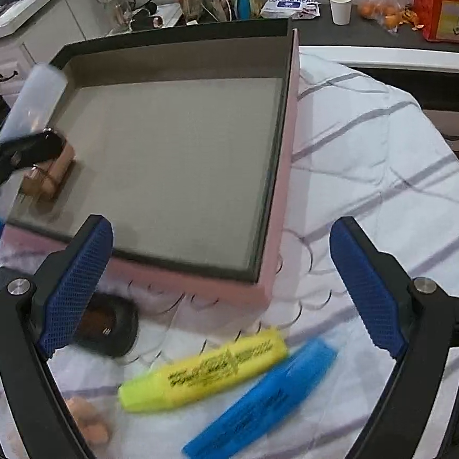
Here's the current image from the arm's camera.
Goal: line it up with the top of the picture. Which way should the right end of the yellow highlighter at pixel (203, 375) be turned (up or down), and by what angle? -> Turn it down by 20°
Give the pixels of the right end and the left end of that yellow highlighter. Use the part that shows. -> (283, 340) and (119, 400)
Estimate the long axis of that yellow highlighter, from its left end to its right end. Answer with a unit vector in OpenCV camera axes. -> x=0.90, y=-0.43, z=0.06
